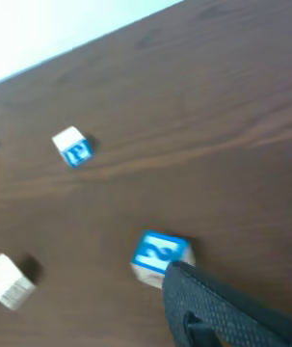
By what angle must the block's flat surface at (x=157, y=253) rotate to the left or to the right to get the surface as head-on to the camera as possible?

turn it 12 degrees right

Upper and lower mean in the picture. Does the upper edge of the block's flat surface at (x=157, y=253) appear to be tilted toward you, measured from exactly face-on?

no

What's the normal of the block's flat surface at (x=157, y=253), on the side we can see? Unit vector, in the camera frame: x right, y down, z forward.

[-0.23, -0.62, -0.75]

